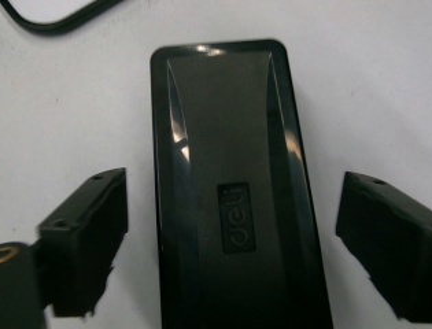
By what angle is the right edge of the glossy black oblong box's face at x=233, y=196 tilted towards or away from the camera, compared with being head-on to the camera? 4 degrees away
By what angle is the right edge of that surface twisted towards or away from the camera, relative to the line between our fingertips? 2 degrees towards
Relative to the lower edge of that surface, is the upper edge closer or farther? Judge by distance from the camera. farther
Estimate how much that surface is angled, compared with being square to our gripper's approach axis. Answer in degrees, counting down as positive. -32
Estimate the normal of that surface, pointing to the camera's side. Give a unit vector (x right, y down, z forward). x=0.01, y=-0.25, z=-0.97
